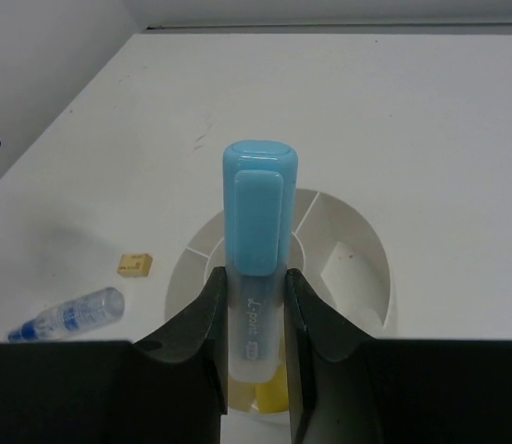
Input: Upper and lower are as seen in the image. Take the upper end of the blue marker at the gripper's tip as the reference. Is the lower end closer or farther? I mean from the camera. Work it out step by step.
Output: Ends: lower x=249, y=382; upper x=262, y=141
Axis, upper to lower (right, down, forward): [-0.04, 0.85, 0.52]
Result: Farther.
